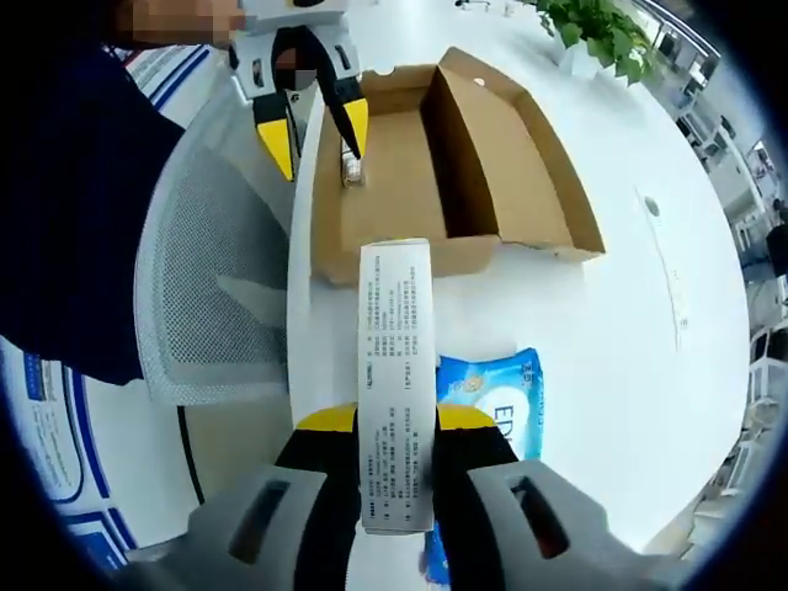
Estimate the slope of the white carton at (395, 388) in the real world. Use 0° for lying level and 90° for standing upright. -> 7°
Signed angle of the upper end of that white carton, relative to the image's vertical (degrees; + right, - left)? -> 0
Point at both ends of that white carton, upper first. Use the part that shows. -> (395, 239) and (396, 532)
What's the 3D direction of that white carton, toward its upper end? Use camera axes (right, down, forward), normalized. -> (0.00, -0.94, 0.34)
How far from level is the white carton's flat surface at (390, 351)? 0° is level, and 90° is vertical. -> 6°
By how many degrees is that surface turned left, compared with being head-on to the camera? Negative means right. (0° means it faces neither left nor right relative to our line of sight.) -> 6
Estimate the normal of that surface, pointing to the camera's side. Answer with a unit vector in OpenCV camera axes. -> (-0.09, -0.32, -0.94)
